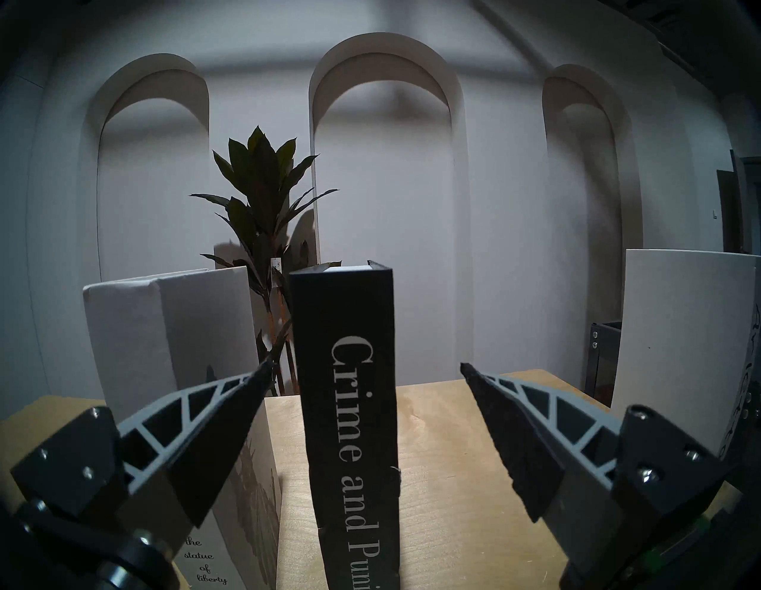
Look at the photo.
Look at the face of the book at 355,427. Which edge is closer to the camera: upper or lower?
upper
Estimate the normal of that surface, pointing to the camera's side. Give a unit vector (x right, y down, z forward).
(0.05, 0.14, -0.99)
